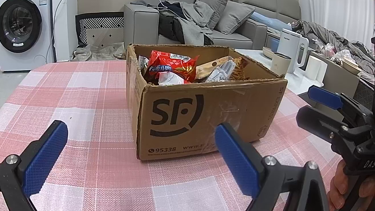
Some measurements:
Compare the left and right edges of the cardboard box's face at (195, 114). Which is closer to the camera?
the left edge
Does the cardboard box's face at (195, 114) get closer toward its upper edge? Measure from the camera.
yes
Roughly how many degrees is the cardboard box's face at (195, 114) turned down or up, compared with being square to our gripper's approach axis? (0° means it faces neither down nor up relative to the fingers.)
7° down
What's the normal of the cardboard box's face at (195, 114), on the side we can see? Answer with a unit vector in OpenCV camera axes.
[0.31, 0.54, -0.78]
